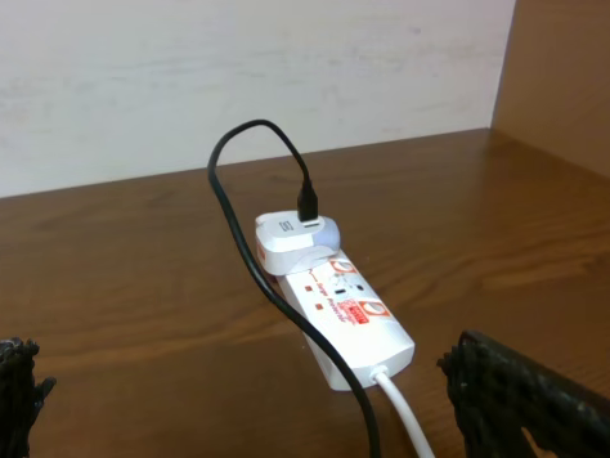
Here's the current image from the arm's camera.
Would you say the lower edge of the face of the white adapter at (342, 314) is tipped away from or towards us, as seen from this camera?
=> Towards us.
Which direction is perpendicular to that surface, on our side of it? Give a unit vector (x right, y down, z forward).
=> (0.01, -0.85, -0.52)
